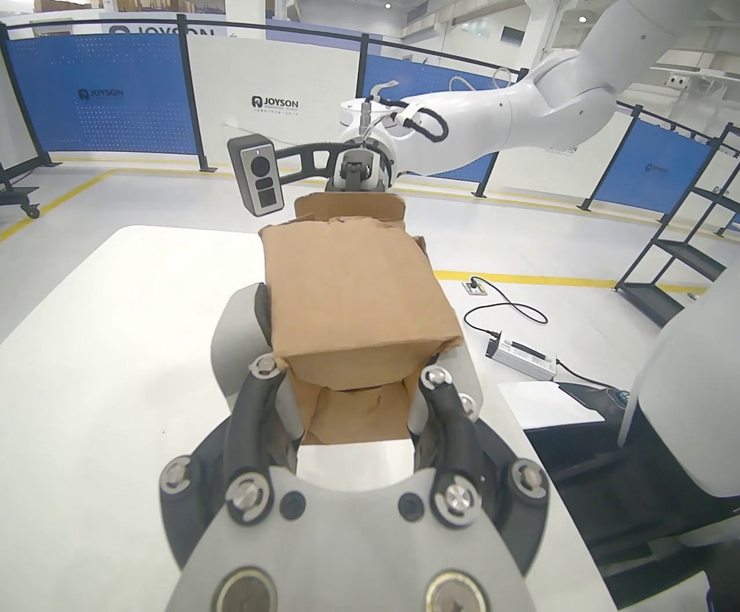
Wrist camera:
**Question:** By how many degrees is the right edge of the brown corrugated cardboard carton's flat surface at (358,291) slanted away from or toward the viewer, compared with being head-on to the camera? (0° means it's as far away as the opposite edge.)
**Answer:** 4 degrees away.

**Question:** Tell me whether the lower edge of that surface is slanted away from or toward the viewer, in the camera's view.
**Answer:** Toward.

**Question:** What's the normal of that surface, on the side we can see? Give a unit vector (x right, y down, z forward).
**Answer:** (0.09, -0.62, -0.78)

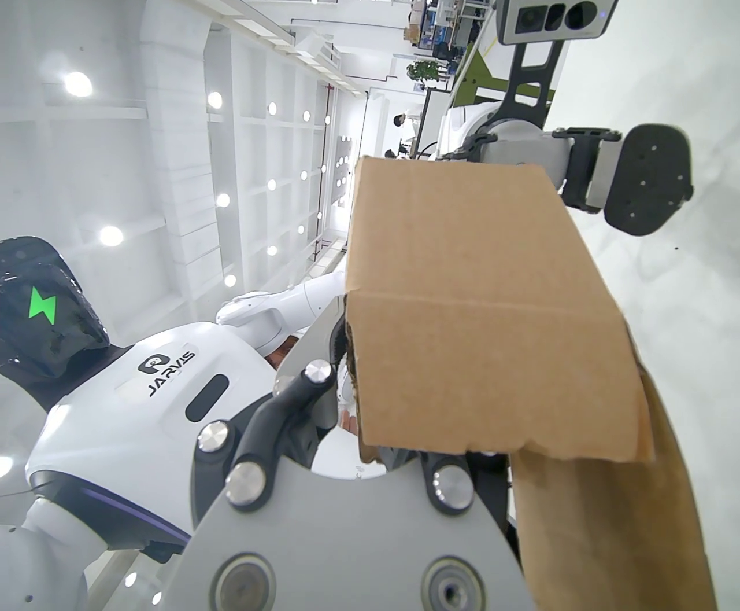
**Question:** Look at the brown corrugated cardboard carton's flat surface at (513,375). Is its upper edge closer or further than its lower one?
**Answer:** Further.

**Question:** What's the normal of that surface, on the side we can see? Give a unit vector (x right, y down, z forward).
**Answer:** (0.01, -0.37, -0.93)

